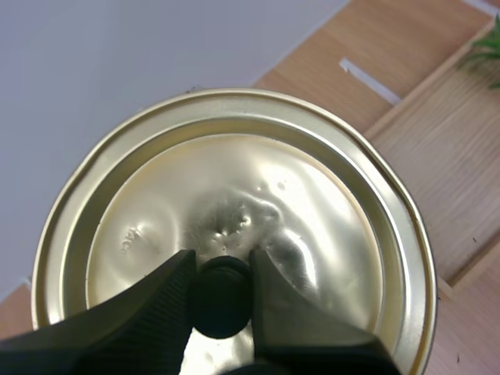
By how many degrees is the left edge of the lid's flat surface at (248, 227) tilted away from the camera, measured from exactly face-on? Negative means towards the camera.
5
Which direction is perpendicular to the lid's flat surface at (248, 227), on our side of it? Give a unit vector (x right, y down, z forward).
x=-0.09, y=-0.09, z=-0.99
